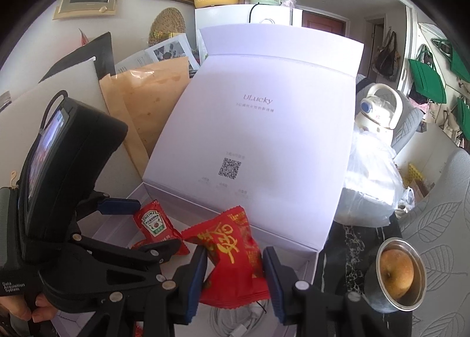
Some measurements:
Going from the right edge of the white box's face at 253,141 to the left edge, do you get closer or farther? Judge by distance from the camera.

farther

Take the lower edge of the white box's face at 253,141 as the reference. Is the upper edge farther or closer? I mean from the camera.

farther

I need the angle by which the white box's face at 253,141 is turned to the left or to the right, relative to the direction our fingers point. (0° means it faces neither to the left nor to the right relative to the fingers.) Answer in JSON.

{"direction": "left", "degrees": 16}

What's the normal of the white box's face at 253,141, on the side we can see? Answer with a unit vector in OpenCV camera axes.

x=-0.25, y=-0.29, z=-0.92

